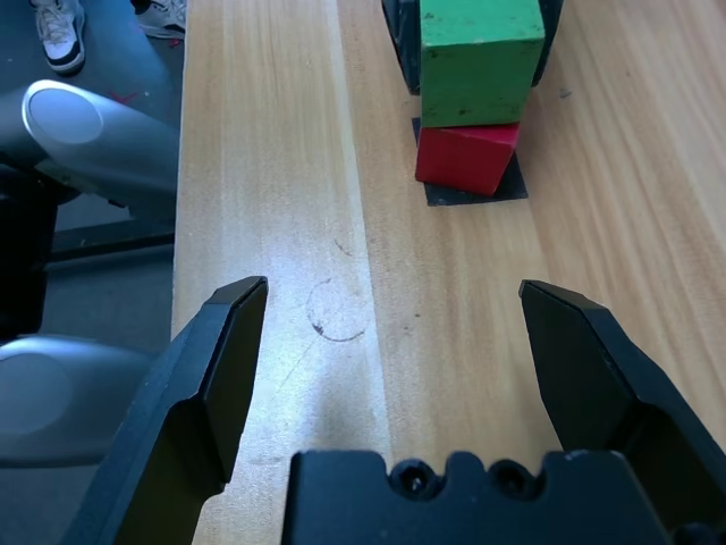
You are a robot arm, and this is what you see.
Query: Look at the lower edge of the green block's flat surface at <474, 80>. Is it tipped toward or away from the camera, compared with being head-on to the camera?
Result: away from the camera
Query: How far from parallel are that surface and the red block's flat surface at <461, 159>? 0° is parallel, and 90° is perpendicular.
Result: 12°
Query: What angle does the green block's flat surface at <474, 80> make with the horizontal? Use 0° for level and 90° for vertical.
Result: 85°
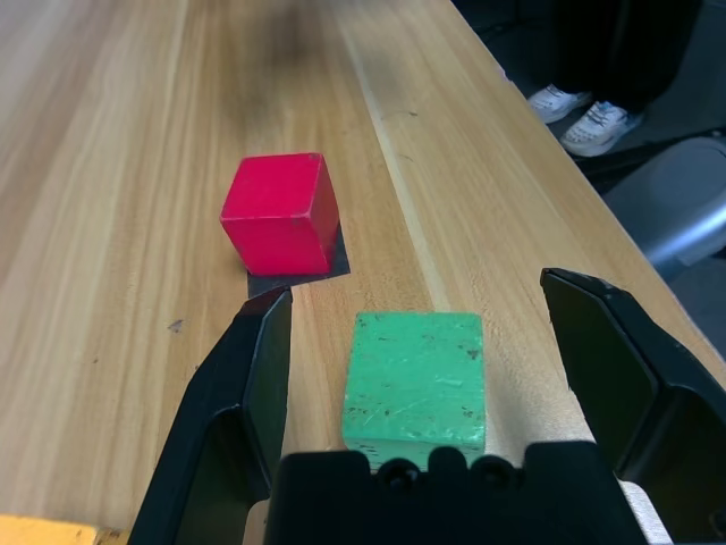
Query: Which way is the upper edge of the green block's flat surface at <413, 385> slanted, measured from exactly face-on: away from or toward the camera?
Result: away from the camera
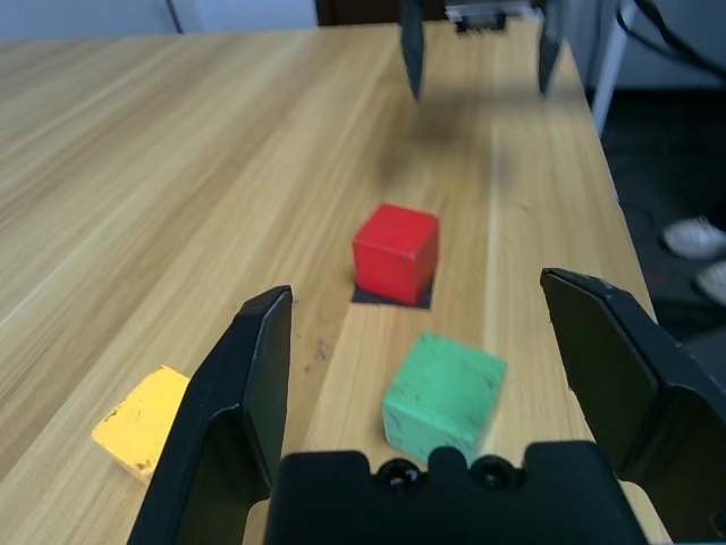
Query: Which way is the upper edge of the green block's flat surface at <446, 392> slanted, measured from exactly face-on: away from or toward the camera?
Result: away from the camera
